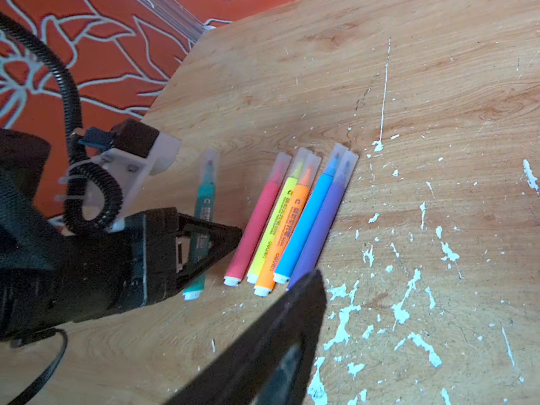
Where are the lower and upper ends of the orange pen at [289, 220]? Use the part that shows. [257, 296] and [316, 155]
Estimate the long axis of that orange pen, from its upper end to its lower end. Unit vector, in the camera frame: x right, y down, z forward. x=-0.35, y=0.90, z=-0.27
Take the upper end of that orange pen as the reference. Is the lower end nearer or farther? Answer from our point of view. nearer
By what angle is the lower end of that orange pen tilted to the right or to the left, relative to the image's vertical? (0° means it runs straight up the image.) left by 23°
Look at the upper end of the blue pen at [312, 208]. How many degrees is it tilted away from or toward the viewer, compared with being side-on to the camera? away by 10°
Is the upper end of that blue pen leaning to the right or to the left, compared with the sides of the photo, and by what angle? right by 25°
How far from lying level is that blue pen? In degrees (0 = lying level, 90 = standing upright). 1°
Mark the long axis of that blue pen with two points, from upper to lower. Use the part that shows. [341, 144] and [277, 283]
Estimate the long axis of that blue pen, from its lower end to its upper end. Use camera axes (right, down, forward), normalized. x=0.41, y=-0.90, z=0.15
